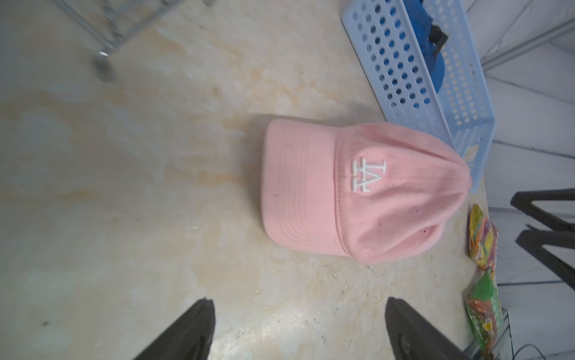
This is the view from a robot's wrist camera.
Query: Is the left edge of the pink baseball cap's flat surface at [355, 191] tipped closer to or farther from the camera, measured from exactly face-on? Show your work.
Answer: Normal (right, down, forward): (0.12, 0.05, -0.99)
Result: closer to the camera
